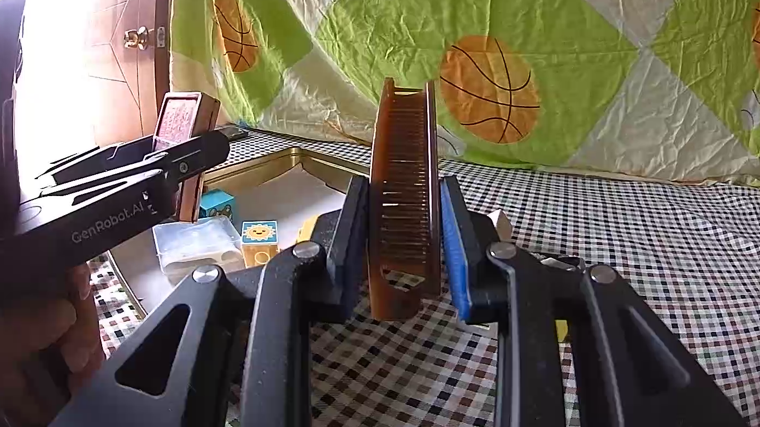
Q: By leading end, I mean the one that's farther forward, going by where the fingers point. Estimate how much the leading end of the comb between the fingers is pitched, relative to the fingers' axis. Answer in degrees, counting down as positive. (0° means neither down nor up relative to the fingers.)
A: -38
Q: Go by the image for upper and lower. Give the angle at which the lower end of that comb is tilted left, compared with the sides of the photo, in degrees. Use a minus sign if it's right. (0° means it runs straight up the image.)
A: 0
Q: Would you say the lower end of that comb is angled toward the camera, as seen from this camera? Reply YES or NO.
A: YES
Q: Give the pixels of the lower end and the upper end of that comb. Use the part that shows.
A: (403, 321) and (404, 78)
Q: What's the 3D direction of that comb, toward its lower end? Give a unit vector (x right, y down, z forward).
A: x=-0.04, y=0.95, z=-0.31
